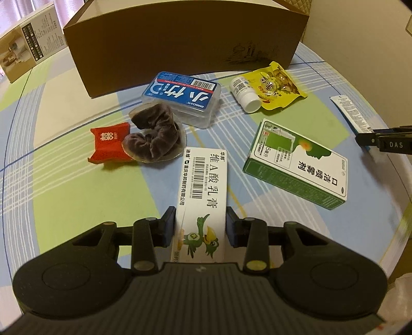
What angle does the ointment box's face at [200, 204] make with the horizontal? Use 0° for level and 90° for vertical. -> 2°
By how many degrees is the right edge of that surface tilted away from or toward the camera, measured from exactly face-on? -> 2° away
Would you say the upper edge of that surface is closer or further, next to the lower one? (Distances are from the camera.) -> further
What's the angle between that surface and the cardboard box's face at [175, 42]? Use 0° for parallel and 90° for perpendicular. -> 87°
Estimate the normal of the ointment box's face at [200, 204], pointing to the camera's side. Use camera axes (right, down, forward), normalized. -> [0.06, -0.48, -0.88]
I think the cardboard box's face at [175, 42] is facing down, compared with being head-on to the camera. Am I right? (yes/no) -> yes
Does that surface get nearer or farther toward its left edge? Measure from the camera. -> nearer
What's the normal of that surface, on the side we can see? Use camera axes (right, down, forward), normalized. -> [0.30, 0.87, -0.39]
